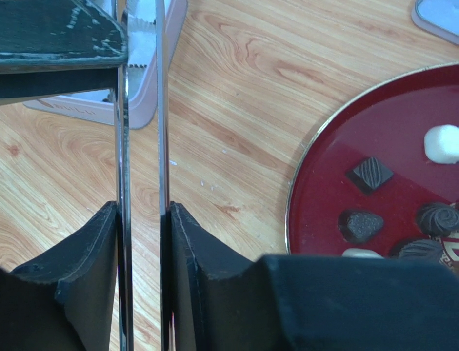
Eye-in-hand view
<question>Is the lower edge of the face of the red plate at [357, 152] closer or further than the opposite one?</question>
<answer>Closer</answer>
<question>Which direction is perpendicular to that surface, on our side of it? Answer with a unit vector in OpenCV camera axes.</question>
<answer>[0.04, -0.21, -0.98]</answer>
